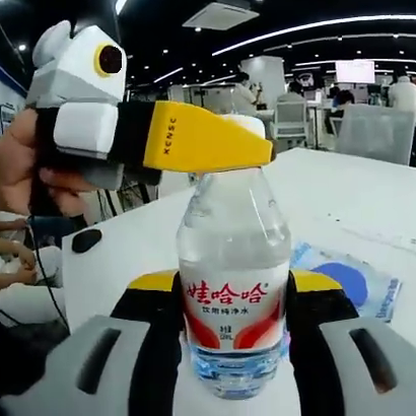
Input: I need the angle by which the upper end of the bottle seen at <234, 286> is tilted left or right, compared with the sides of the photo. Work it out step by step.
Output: Ends: upper <230, 168>; lower <238, 399>
Result: 2 degrees left
